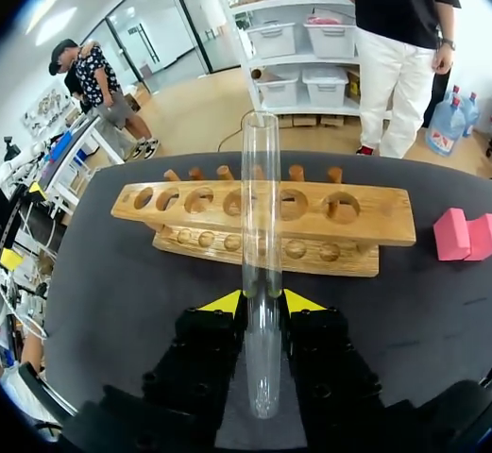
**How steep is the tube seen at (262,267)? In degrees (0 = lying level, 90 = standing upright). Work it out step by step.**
Ends: lower (266,418); upper (261,112)
Axis, upper to lower (right, down, forward): (0.00, 0.98, -0.17)
Up: (-0.28, -0.43, -0.86)
Result: 16 degrees

